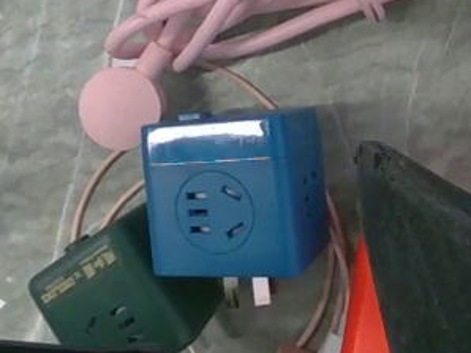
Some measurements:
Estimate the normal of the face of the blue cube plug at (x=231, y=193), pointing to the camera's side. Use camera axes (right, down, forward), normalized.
(-0.31, 0.15, -0.94)
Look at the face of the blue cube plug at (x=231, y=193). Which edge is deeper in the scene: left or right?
Left
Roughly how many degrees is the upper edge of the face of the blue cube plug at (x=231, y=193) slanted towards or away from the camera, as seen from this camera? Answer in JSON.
{"direction": "towards", "degrees": 11}
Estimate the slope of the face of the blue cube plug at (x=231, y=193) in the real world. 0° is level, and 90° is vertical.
3°
